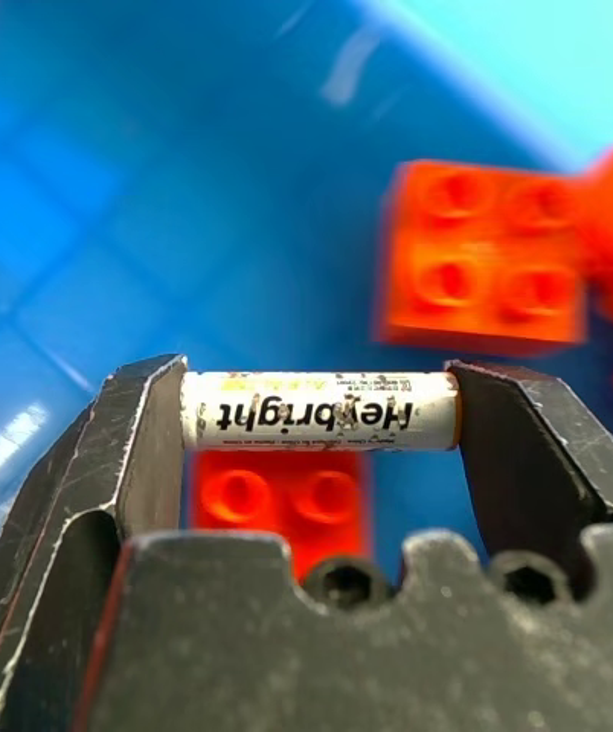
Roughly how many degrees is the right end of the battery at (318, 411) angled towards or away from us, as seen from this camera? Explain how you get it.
Ends: right (459, 415); left (181, 408)
Axis, left to right (right, down, forward): [1.00, 0.03, 0.08]
Result: Away by 6°
